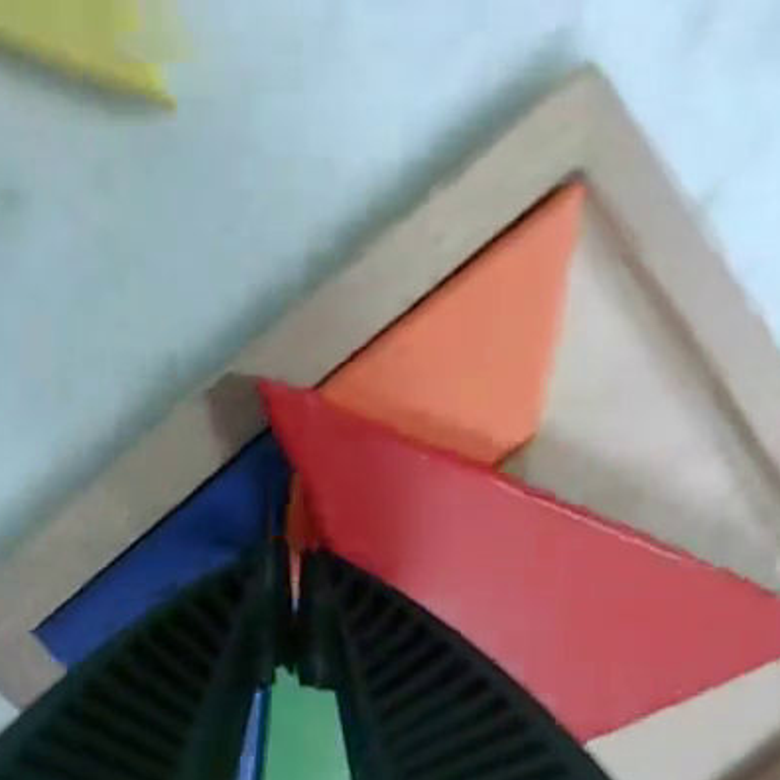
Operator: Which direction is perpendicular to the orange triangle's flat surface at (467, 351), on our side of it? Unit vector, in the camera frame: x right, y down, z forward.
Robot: [0.14, 0.18, -0.97]
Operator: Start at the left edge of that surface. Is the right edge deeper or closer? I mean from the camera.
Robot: Deeper.
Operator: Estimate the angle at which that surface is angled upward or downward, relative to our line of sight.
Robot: 8 degrees down.
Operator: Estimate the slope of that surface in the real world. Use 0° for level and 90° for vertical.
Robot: 4 degrees.
